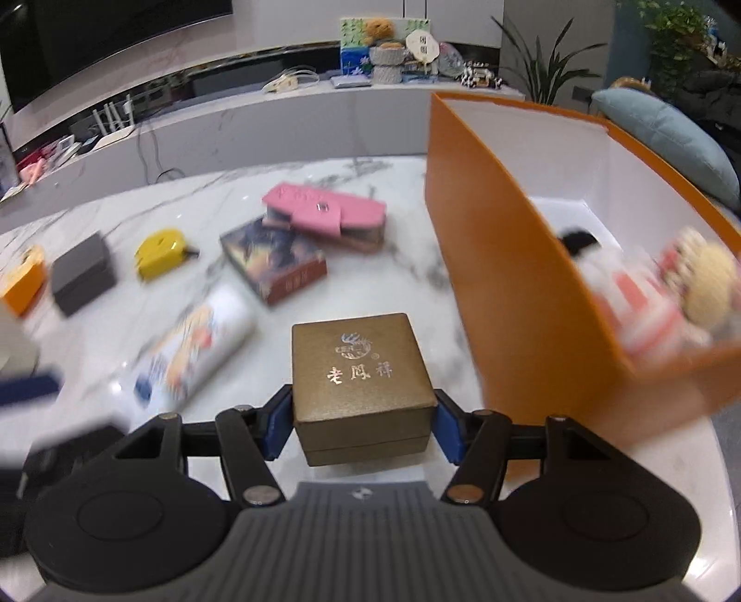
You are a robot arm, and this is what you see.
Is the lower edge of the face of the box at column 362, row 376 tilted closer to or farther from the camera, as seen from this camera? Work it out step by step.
Normal (right, down, forward): x=0.00, y=-0.72, z=-0.70
Result: Closer to the camera.

